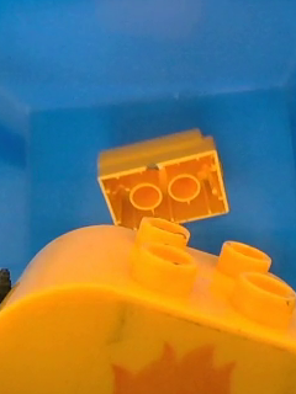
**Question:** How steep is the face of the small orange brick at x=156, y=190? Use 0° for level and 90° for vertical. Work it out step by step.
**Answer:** Normal (right, down, forward): [-0.01, 0.48, -0.88]
Up: [-0.13, -0.13, -0.98]
Result: 37°

